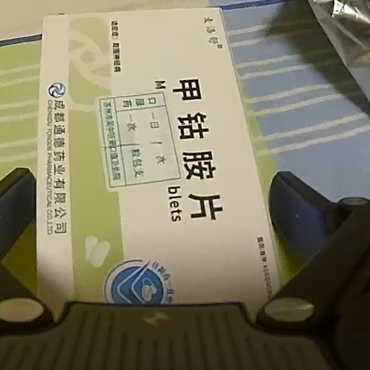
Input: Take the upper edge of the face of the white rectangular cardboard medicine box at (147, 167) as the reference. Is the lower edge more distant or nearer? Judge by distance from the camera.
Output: Nearer.
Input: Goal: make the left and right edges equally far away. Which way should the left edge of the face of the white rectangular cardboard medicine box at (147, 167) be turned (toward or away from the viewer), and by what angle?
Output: Turn it away from the viewer by 3°.
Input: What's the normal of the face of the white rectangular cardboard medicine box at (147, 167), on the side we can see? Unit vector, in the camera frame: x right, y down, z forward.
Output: [0.11, -0.42, -0.90]
